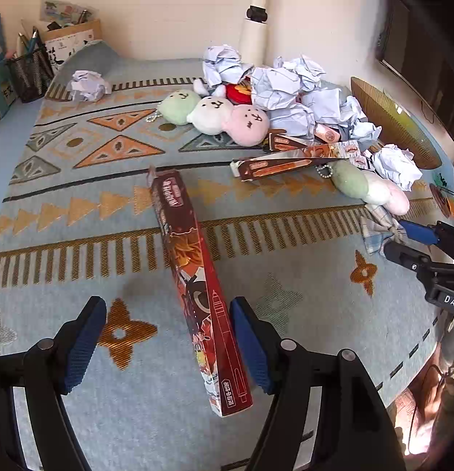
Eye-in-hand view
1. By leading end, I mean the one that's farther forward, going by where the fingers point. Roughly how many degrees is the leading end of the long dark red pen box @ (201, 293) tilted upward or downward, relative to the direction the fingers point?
up by 42°
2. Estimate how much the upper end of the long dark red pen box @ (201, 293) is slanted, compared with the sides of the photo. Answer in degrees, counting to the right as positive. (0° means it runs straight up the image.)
-16
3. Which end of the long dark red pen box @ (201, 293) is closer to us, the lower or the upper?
lower
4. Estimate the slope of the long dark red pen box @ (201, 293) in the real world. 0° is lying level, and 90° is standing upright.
5°
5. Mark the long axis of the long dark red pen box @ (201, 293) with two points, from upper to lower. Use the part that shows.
(163, 172) and (234, 413)
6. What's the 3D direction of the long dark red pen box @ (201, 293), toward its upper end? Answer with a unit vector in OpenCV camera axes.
[-0.35, -0.81, 0.47]
